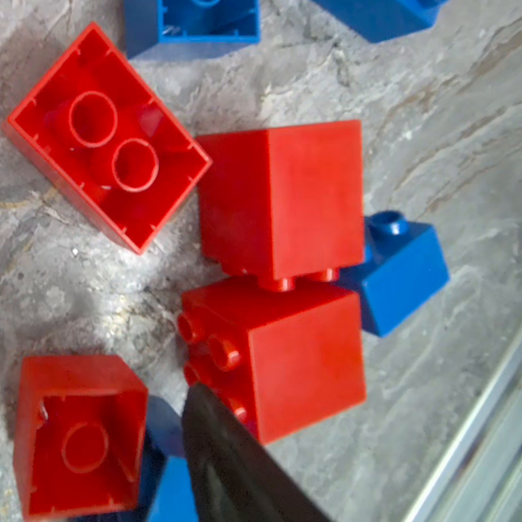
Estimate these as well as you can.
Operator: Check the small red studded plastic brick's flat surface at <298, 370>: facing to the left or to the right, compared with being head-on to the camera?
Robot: right
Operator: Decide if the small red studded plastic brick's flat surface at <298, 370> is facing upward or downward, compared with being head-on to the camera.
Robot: down
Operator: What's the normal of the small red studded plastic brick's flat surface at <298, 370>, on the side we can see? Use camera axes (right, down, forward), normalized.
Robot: (0.67, 0.22, -0.71)
